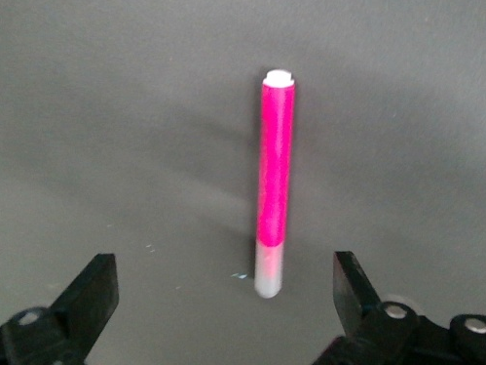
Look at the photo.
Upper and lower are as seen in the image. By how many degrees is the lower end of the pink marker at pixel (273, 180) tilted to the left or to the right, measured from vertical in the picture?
left by 2 degrees
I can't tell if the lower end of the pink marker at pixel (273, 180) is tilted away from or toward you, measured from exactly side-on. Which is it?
away
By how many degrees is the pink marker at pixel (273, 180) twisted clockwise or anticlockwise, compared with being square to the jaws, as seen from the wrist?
clockwise by 2 degrees
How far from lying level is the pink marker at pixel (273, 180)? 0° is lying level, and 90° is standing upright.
1 degree
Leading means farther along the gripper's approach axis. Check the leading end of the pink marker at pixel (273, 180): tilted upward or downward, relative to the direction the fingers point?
down
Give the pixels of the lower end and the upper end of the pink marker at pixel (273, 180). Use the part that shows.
(268, 298) and (277, 70)
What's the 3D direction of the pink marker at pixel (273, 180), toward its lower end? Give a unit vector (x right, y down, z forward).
(-0.01, 0.89, 0.46)
